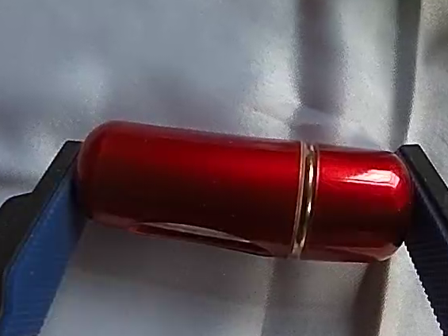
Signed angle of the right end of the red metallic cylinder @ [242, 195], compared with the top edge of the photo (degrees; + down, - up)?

8

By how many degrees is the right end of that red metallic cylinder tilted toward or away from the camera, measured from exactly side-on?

1° toward the camera.

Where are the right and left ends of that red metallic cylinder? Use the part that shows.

[410, 211] and [76, 165]

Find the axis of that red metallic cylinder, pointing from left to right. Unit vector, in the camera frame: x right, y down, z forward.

x=0.99, y=0.14, z=-0.06

